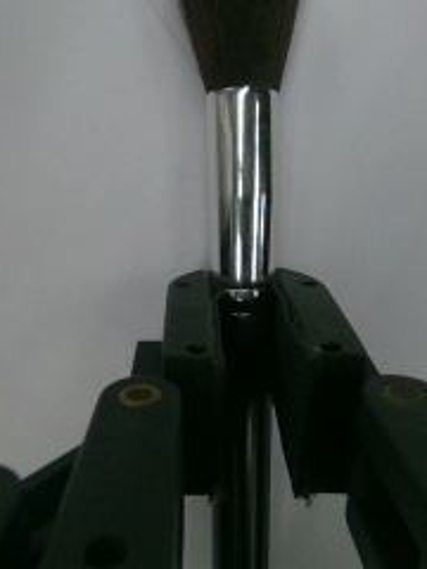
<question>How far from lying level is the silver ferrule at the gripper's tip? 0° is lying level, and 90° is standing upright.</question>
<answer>5 deg</answer>
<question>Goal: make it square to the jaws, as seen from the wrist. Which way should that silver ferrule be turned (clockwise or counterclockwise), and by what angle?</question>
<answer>Turn it clockwise by 2 deg</answer>
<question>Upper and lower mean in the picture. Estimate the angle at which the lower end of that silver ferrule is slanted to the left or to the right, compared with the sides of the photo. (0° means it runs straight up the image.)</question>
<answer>To the right by 1 deg</answer>
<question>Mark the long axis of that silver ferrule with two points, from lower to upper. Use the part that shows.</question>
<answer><242, 288> and <239, 88></answer>
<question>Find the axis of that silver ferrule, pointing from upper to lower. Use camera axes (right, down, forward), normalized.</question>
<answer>x=0.02, y=0.98, z=0.19</answer>
